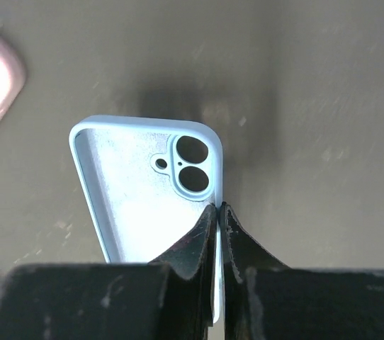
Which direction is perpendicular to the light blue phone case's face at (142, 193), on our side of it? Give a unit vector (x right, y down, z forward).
[-0.25, 0.53, -0.81]
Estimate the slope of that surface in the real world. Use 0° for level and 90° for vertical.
4 degrees
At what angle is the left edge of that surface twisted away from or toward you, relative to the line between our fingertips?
9 degrees away
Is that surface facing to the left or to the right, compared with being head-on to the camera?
left
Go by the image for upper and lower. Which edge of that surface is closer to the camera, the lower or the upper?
upper
